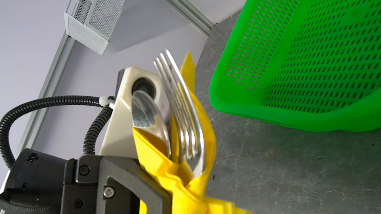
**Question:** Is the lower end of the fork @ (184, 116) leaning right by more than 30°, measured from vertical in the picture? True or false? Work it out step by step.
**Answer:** Ends: lower (199, 176); upper (167, 49)
Result: False

